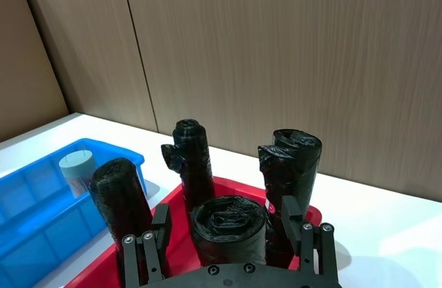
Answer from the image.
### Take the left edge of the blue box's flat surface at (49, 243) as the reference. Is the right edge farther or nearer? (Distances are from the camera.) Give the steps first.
Normal (right, down, forward): (0.85, 0.24, -0.47)
Result: Farther.

